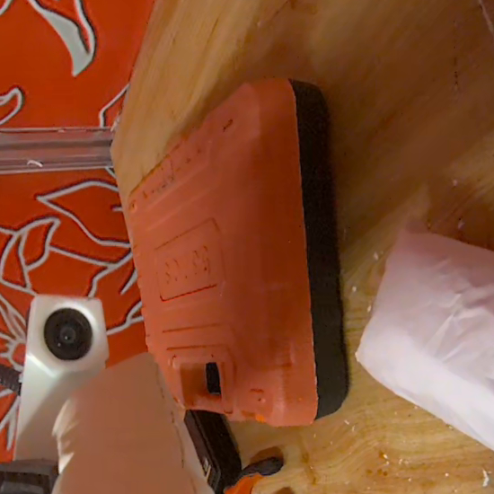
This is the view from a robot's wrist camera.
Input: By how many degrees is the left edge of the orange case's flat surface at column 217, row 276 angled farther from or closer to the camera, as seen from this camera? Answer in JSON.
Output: {"direction": "farther", "degrees": 65}
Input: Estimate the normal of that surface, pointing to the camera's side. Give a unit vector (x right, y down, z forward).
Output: x=-0.88, y=0.07, z=-0.47
